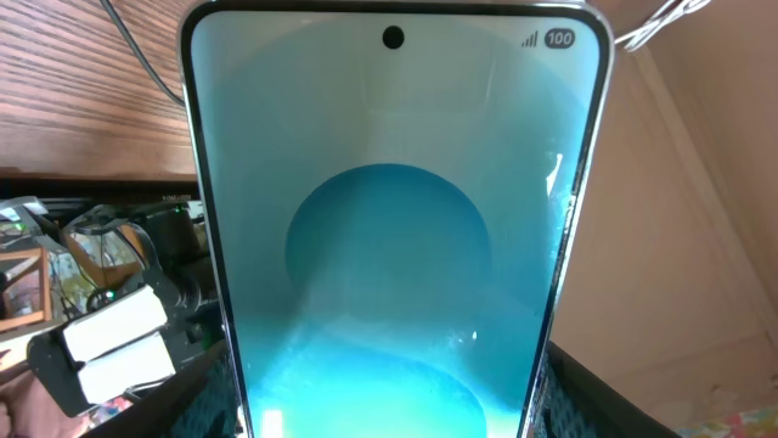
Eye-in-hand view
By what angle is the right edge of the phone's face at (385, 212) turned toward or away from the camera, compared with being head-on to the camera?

1° toward the camera

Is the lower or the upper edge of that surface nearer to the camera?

the upper edge

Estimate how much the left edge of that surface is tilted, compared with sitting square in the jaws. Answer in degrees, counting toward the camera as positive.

-1

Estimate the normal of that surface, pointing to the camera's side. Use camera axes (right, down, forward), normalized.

x=-0.02, y=0.35, z=-0.94

